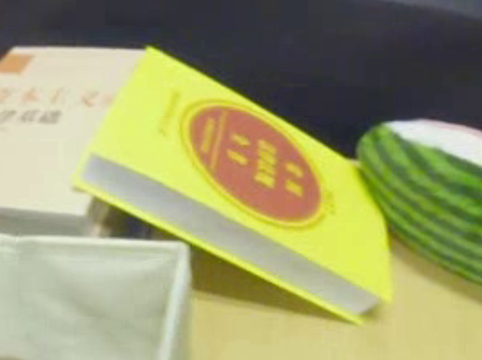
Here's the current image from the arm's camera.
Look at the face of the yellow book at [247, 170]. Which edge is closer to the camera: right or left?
Left
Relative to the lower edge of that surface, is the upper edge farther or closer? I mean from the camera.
Farther
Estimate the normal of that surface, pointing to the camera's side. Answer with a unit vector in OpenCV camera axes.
x=0.56, y=-0.61, z=-0.56
